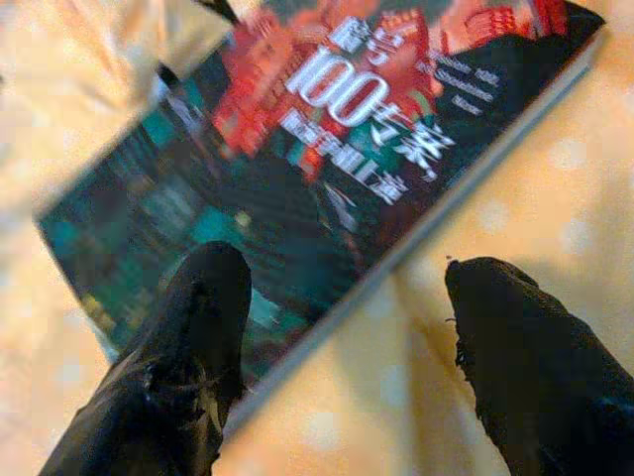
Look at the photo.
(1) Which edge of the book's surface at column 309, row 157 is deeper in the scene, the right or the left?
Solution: Left
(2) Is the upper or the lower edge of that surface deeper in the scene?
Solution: Upper
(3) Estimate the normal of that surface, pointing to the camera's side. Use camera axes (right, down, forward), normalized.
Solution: x=-0.37, y=-0.32, z=-0.87
